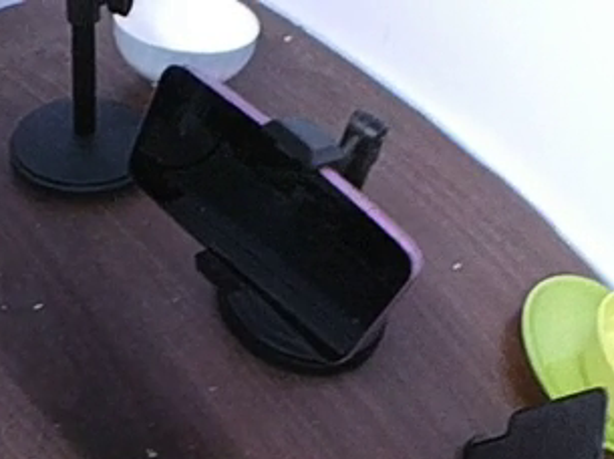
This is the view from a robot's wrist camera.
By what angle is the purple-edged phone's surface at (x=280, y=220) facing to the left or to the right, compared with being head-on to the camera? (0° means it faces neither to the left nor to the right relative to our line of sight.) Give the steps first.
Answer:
Normal (right, down, forward): x=-0.51, y=0.20, z=-0.84
Result: 33° left
